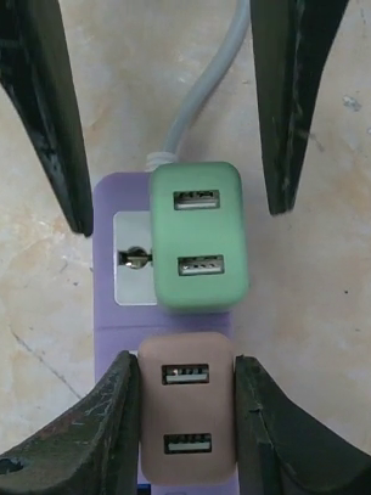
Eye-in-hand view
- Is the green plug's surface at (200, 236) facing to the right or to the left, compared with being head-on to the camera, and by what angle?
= Right by 2°
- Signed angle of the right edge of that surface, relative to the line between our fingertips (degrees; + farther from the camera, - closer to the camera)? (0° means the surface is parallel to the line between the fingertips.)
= 2
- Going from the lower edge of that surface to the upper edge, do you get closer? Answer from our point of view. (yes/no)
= No
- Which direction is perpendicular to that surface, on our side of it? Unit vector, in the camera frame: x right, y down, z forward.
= [0.01, -0.16, -0.99]
